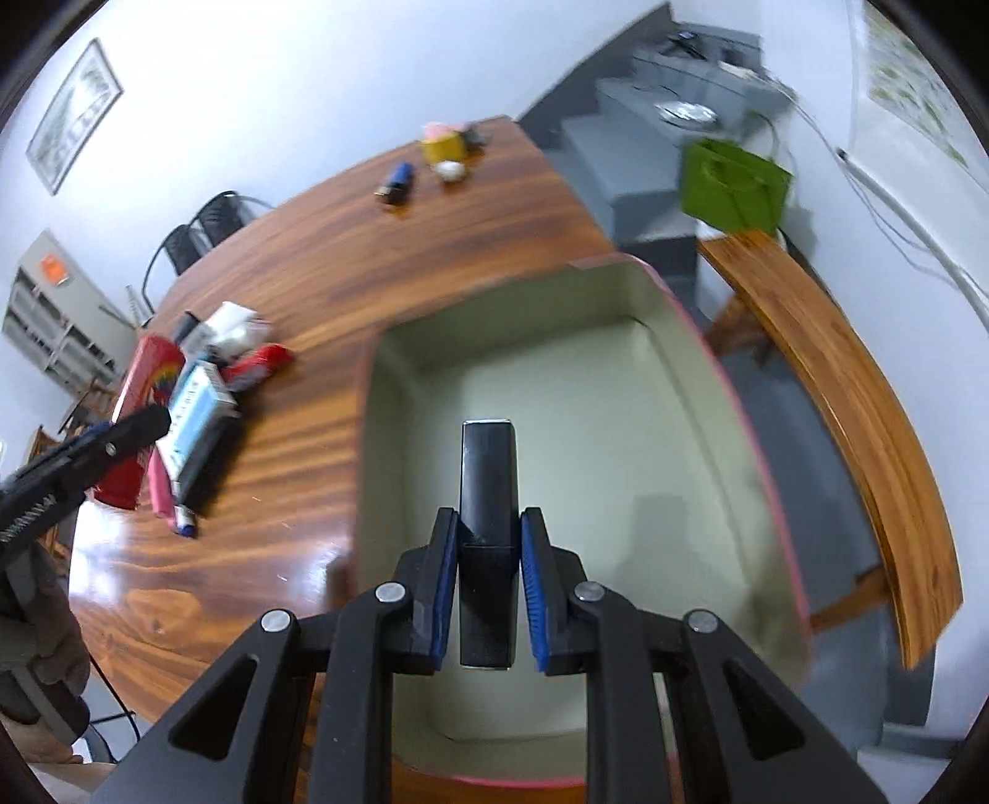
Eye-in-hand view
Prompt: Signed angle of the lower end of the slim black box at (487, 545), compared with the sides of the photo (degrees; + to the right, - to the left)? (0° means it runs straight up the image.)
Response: 0

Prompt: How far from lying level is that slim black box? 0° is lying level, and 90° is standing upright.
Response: 7°

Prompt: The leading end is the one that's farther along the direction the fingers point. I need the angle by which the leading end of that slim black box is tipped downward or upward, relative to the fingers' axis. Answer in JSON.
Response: {"direction": "up", "degrees": 52}

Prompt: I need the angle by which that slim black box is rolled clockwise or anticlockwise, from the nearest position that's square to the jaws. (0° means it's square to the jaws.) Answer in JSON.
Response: {"direction": "none", "degrees": 0}

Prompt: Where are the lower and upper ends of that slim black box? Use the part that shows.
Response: (487, 670) and (487, 420)

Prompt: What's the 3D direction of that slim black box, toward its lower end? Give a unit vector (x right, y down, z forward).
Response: [0.01, 0.90, -0.44]

